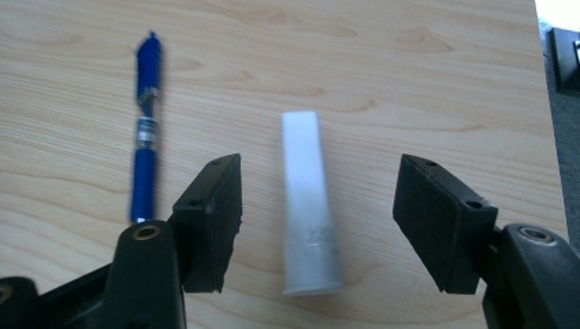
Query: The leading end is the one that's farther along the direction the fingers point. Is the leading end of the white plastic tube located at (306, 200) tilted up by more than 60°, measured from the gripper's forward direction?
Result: no
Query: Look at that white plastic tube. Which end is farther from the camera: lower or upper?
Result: upper
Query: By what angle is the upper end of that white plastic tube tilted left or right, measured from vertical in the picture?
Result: 5° left
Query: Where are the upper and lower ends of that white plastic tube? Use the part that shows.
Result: (299, 111) and (314, 294)
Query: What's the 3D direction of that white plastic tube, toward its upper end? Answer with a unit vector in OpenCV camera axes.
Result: x=-0.05, y=-0.88, z=0.48
